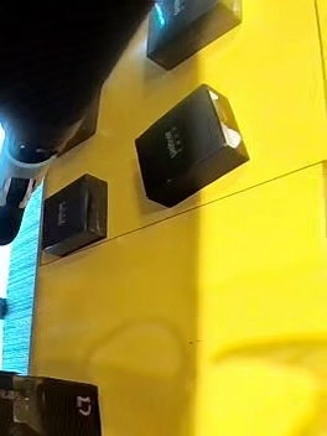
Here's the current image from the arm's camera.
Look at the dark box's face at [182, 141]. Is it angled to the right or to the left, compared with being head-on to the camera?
to the left
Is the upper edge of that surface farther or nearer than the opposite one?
farther
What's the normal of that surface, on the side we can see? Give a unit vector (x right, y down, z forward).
x=-0.56, y=-0.22, z=-0.80
